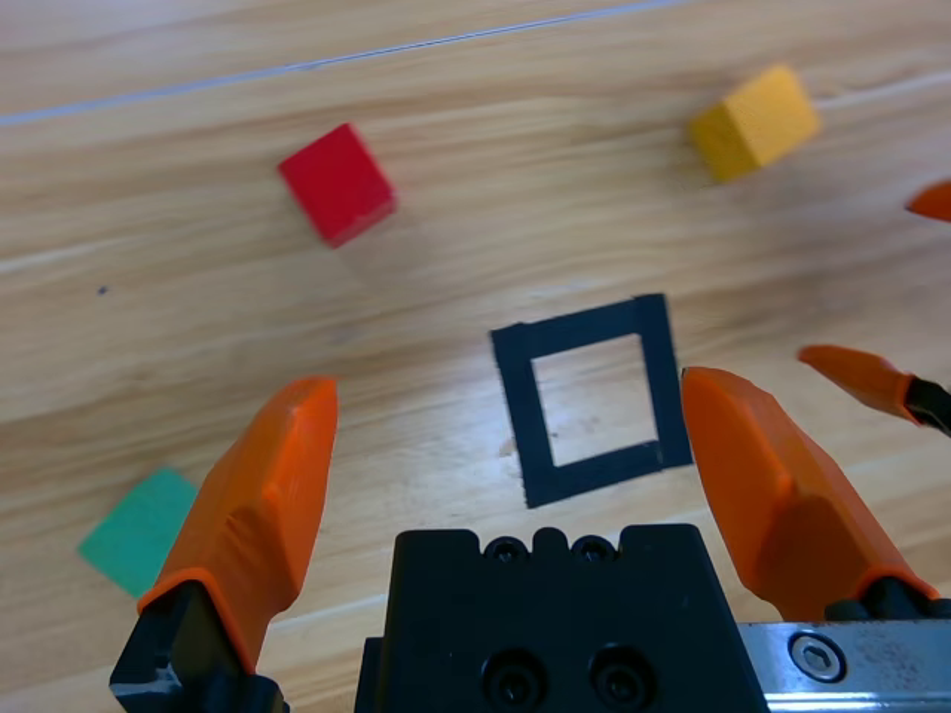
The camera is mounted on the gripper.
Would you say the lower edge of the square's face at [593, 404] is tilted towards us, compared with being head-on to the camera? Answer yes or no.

no

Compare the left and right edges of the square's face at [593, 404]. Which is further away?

right

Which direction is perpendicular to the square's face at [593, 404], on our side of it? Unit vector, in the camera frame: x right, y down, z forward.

x=0.12, y=0.08, z=-0.99

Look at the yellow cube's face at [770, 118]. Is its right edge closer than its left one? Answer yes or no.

no

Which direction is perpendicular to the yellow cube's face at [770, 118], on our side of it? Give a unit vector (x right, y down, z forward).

x=0.12, y=0.07, z=-0.99

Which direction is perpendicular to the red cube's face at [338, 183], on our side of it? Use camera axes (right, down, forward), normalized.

x=0.10, y=0.08, z=-0.99

